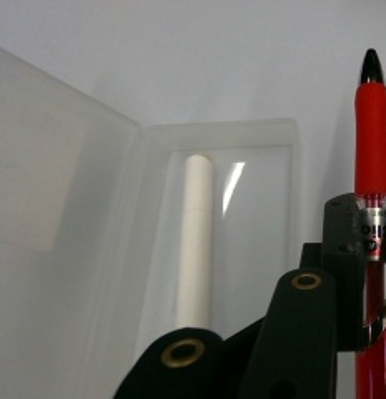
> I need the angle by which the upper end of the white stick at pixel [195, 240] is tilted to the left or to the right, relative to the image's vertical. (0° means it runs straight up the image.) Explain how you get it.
Ends: upper [199, 155]; lower [192, 329]
Result: to the right by 3°
